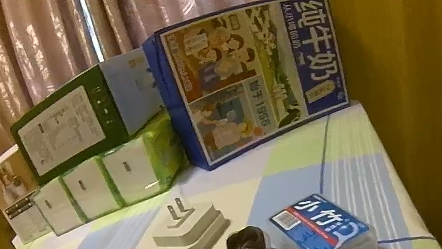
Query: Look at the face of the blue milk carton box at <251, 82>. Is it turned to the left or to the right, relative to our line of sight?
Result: Right
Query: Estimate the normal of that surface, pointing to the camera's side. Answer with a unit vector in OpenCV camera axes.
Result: (0.39, 0.06, -0.92)
